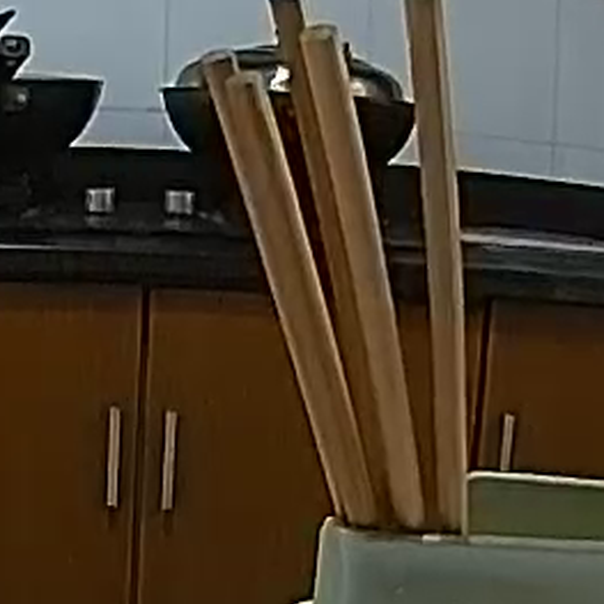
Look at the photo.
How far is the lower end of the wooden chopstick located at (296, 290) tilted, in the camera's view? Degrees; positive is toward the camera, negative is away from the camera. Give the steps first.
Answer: Ends: lower (360, 530); upper (224, 52)
Axis, upper to lower (right, down, forward): [0.23, 0.86, 0.46]
Result: -28
